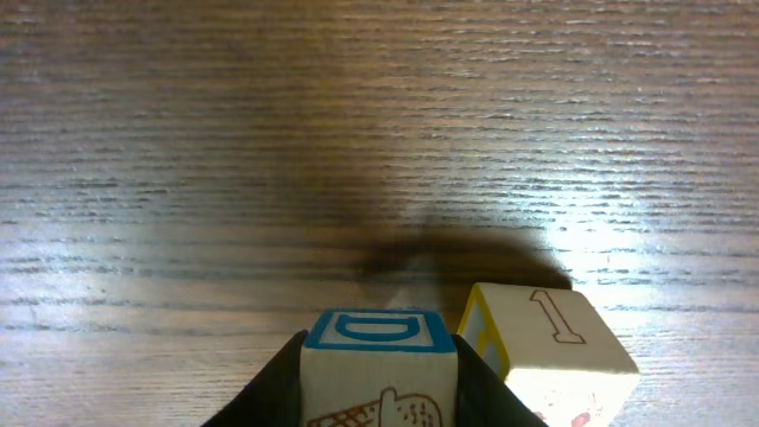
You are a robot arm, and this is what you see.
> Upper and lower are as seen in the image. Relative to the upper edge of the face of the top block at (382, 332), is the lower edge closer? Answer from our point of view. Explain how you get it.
Normal (right, down, forward): (0.04, -0.99, -0.12)
Result: yes
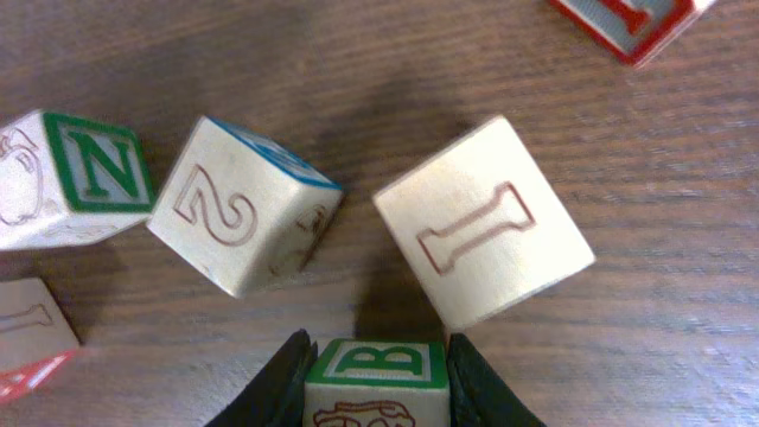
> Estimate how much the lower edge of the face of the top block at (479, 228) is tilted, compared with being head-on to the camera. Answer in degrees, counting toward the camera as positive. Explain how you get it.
Normal (right, down, forward): (-0.24, 0.06, -0.97)
Result: -6
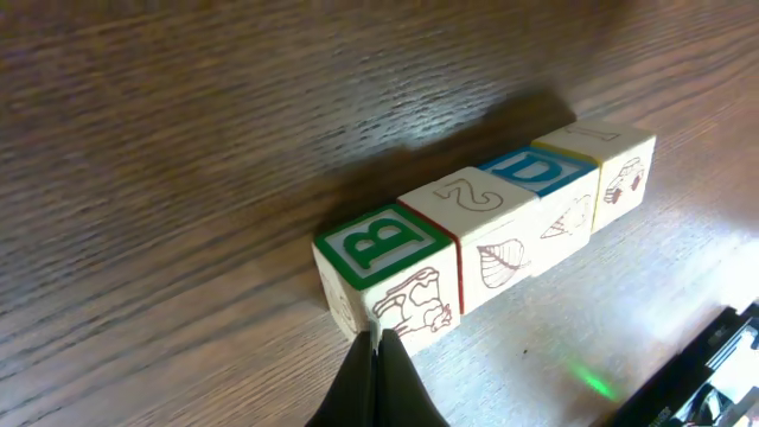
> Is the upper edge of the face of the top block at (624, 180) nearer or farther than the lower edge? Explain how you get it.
Normal (right, down, forward): (0.52, 0.37, -0.77)
Result: nearer
